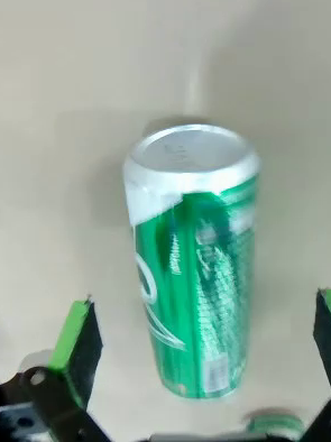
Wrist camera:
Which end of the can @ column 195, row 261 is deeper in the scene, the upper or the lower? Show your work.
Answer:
Ends: upper column 187, row 124; lower column 205, row 398
Axis, lower to upper (right, down, forward): x=-0.08, y=-0.88, z=-0.47
Result: The lower end
